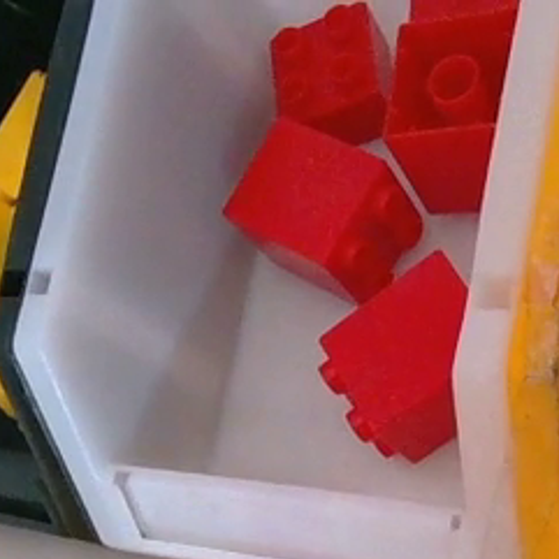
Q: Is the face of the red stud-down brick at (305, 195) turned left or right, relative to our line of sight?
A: Left
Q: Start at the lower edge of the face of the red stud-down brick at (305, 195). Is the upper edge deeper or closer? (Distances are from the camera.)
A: Deeper
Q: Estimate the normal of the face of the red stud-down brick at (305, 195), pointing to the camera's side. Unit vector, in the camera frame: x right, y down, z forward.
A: [-0.46, -0.39, -0.80]
